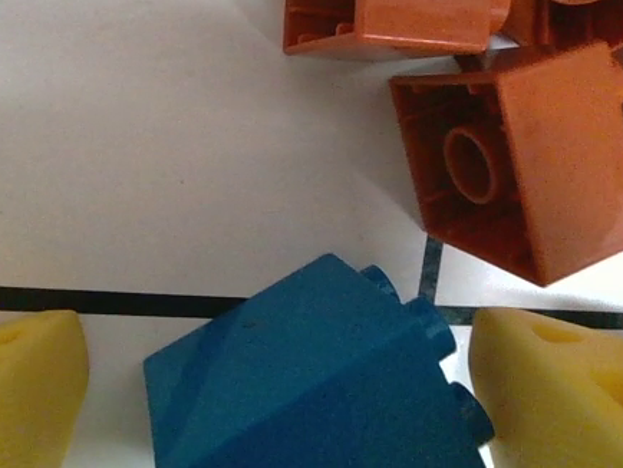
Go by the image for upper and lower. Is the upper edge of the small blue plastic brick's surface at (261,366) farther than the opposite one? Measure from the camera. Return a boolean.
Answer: true
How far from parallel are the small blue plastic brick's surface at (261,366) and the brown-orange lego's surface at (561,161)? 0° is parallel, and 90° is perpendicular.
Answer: 79 degrees
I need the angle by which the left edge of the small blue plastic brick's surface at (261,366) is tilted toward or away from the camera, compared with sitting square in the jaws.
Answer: away from the camera by 20 degrees
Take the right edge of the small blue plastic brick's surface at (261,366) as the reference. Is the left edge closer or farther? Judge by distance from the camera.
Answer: farther
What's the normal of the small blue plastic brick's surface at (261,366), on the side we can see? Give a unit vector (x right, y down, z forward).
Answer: x=-0.32, y=-0.80, z=-0.52
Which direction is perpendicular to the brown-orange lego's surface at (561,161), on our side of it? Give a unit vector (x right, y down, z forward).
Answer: x=0.32, y=0.23, z=-0.92
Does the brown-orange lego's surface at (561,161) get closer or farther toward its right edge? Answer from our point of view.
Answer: farther
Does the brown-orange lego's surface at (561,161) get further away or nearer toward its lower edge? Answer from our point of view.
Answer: further away
